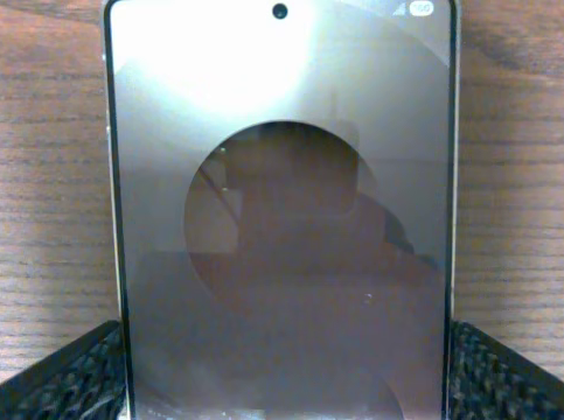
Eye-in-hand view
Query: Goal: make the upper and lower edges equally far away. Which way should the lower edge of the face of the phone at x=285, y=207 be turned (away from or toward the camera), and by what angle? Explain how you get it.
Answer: Normal (right, down, forward): (0.01, 0.13, -0.99)
Result: turn it toward the camera by 7 degrees
